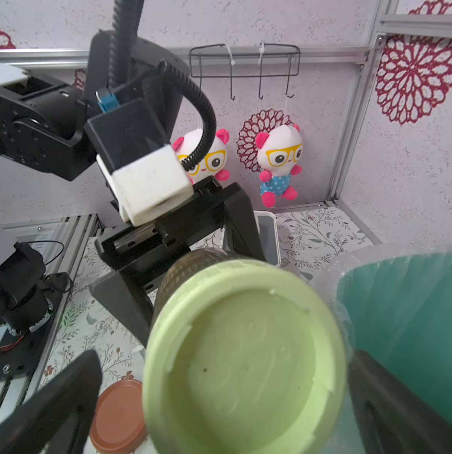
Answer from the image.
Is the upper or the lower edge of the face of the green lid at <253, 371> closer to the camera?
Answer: upper
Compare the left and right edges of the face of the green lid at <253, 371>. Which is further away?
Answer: right
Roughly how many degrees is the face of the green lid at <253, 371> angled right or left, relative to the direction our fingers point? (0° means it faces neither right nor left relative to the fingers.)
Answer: 12° right
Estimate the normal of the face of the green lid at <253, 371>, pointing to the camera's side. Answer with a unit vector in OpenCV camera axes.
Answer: [0.18, 0.07, -0.98]
